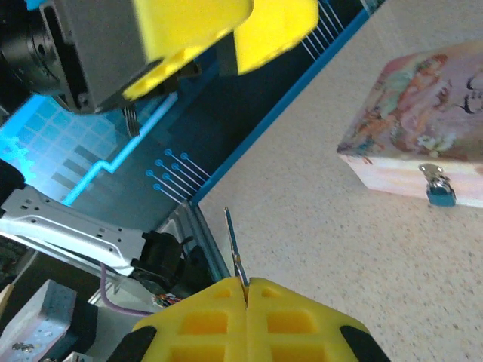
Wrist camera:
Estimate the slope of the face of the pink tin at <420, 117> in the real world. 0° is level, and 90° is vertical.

1 degree

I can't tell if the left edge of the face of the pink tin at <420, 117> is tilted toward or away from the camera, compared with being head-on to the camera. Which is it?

Away from the camera

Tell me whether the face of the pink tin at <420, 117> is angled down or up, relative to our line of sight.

Up

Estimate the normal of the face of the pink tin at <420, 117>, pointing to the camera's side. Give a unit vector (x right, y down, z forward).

(-0.65, -0.56, -0.51)

